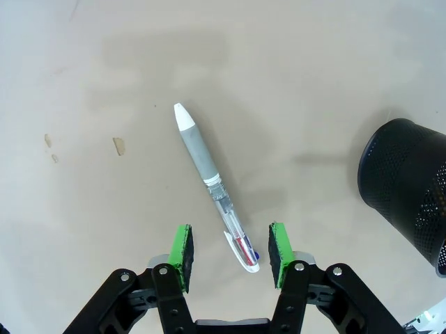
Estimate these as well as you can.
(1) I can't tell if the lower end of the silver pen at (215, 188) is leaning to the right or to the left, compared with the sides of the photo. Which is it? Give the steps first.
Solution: Ends: lower (253, 273); upper (177, 103)
Result: right
